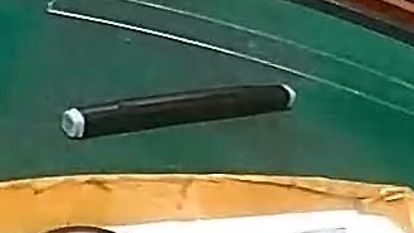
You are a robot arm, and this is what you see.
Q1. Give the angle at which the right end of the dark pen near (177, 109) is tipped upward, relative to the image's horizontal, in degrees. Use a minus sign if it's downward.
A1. 8

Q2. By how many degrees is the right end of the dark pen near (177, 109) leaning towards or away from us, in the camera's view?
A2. away by 37 degrees

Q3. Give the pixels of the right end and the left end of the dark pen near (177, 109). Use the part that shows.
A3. (295, 96) and (60, 128)

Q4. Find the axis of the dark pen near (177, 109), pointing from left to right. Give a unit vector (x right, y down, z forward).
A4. [0.78, -0.12, 0.62]

